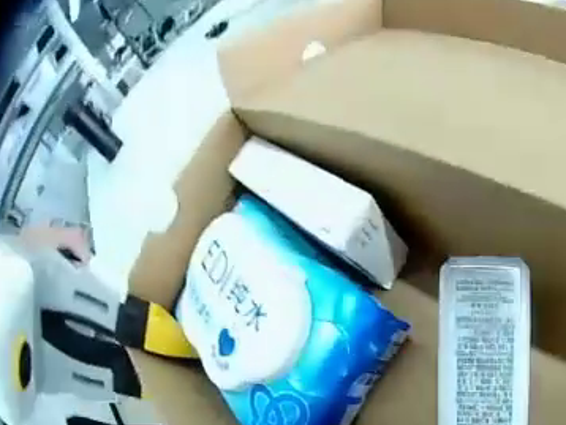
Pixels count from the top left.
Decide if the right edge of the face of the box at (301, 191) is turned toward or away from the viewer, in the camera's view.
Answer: Toward.
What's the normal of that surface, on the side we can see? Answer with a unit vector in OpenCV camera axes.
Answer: (-0.61, -0.43, -0.67)
